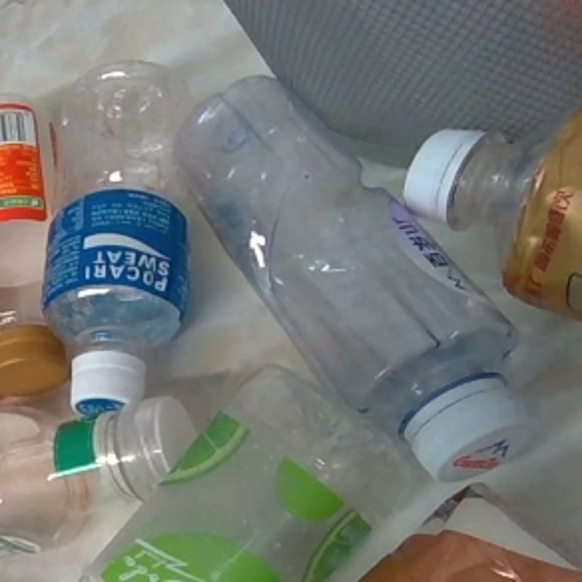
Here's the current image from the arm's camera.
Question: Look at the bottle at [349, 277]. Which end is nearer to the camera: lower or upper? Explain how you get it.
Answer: Ends: upper [200, 105]; lower [506, 461]
Axis, lower to upper (right, down, forward): [-0.49, -0.65, 0.59]
Result: the lower end

